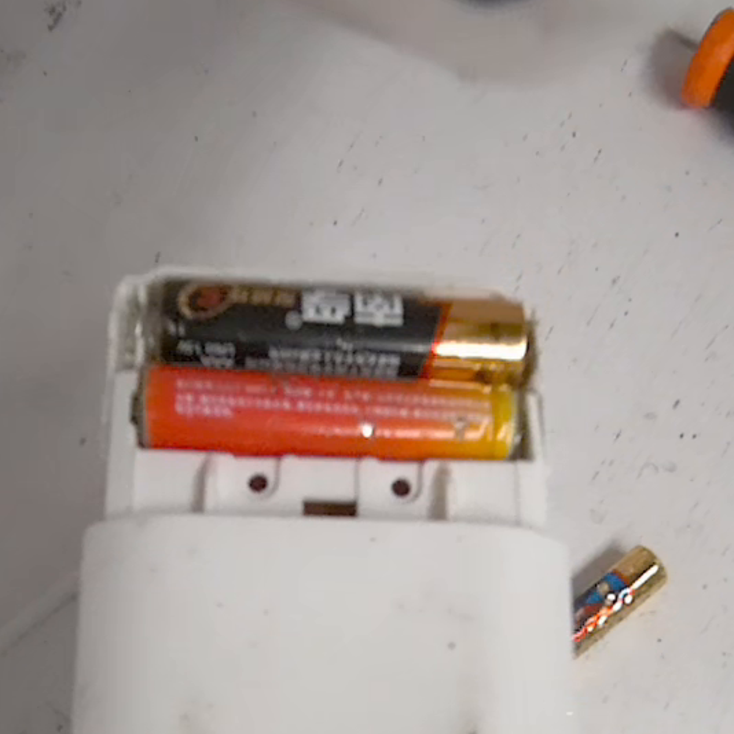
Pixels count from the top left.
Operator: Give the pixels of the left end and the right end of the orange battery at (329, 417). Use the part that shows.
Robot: (139, 405) and (518, 429)
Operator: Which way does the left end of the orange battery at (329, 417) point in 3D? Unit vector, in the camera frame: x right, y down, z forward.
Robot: [-0.99, -0.07, -0.15]
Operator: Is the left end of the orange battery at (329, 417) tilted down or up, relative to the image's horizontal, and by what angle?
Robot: up by 4°
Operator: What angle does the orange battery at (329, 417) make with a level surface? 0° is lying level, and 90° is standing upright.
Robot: 8°
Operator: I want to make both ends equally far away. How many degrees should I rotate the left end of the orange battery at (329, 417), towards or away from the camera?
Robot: turn it away from the camera by 7°
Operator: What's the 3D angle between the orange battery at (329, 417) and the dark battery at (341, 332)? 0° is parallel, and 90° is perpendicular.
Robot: 3°
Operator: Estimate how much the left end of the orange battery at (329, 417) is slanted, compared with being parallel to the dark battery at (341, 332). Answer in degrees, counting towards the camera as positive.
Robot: 2
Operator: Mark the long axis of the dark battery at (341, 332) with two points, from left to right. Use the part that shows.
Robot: (149, 322) and (533, 342)
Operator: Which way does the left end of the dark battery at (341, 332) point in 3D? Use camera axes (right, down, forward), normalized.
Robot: [-0.99, -0.05, -0.11]
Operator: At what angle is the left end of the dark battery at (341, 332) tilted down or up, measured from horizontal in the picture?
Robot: up by 3°
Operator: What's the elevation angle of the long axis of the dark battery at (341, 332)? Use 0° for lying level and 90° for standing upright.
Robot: 5°
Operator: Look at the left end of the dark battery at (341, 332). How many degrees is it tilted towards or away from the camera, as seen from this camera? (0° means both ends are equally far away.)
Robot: towards the camera by 5°
